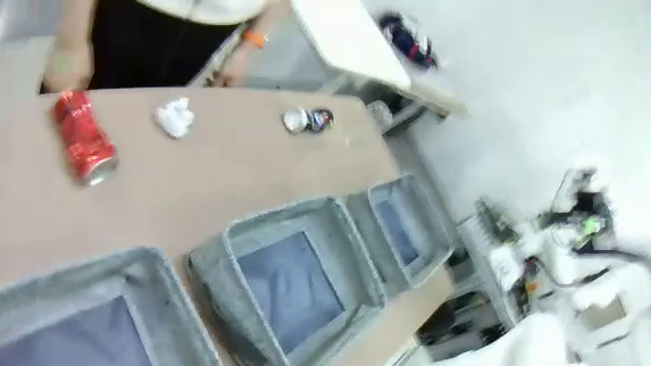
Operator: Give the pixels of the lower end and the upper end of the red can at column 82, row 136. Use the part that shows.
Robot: column 103, row 180 and column 64, row 92
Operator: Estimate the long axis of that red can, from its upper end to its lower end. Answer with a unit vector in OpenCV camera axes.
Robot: (0.50, 0.87, -0.03)
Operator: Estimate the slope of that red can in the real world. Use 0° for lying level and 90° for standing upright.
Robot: 4°
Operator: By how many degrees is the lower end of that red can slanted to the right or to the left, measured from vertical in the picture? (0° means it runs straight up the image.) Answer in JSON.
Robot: {"direction": "right", "degrees": 24}
